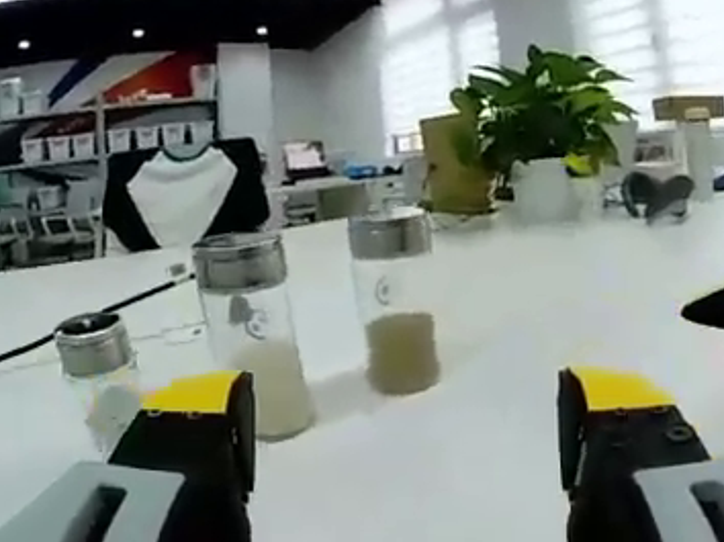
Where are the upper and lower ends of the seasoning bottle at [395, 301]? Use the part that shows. [383, 209] and [407, 392]
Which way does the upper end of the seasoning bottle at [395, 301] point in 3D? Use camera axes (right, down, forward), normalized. x=-0.13, y=-0.96, z=-0.24
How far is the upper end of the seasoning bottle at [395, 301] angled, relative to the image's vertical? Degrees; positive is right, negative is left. -8
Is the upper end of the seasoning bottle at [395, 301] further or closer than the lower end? closer
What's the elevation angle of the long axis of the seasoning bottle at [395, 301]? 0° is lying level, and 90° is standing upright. 88 degrees
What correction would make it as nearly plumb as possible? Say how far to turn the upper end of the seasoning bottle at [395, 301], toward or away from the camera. turn it 1 degree toward the camera
